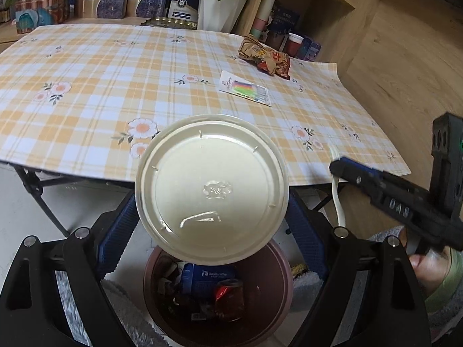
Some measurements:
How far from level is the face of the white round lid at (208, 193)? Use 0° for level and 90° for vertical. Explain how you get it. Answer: Normal (right, down, forward): (0.20, -0.23, -0.95)
Up: (0.33, -0.57, -0.75)
Result: 24°
